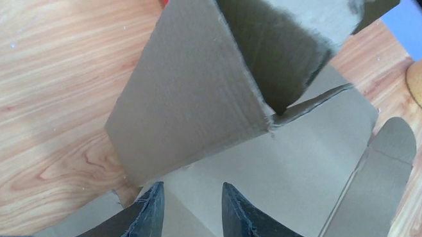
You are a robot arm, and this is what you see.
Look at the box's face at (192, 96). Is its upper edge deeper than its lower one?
No
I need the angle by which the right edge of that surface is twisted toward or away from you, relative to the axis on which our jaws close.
Toward me by 51 degrees
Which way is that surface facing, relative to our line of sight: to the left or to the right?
To the left
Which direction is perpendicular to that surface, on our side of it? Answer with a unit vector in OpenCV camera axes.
[-0.74, 0.31, -0.60]
